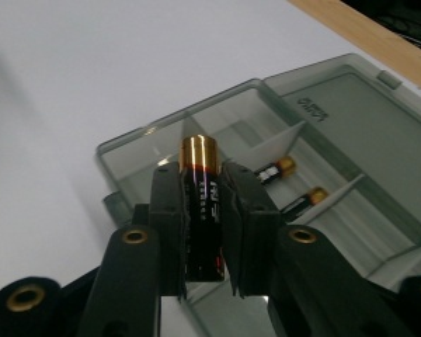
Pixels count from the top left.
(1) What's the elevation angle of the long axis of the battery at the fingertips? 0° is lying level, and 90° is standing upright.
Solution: 16°
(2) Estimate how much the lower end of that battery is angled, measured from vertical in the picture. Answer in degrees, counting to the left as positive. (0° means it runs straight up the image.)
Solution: -3
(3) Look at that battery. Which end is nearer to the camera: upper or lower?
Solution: The lower end
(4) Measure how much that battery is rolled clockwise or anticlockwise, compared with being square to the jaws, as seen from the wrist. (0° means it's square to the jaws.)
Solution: 2° anticlockwise
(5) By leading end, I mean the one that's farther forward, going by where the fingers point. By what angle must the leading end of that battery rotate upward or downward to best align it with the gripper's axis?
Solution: Turn it 55° downward
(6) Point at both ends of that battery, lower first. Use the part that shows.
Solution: [206, 281] and [198, 135]
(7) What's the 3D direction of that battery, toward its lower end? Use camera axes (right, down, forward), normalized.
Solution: x=0.06, y=0.96, z=-0.29
